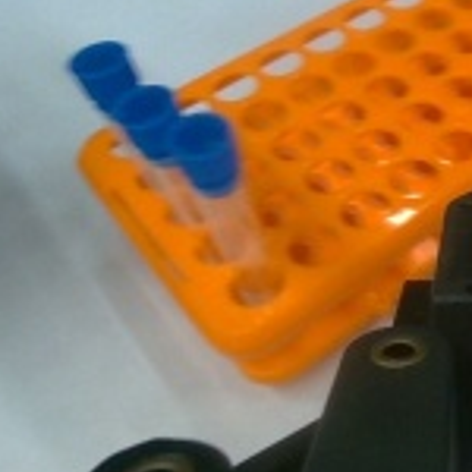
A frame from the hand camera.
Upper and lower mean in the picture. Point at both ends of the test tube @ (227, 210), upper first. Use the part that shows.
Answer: (192, 115) and (260, 303)
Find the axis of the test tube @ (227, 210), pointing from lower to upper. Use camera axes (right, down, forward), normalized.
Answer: x=-0.19, y=-0.55, z=-0.81
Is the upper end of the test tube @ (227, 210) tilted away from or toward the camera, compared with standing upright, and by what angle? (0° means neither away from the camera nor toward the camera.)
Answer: Toward by 6°
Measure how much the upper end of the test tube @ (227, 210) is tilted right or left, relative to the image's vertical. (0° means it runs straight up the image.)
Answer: Left by 20°
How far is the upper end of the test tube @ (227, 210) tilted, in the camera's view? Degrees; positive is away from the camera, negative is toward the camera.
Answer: -54
